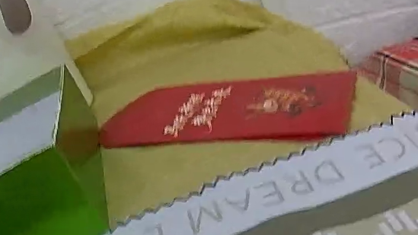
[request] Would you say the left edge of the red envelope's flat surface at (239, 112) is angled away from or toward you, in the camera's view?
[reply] away
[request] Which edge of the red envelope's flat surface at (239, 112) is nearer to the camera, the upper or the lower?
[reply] lower
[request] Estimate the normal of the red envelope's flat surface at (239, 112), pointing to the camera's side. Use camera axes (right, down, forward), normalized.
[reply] [-0.33, -0.84, -0.43]
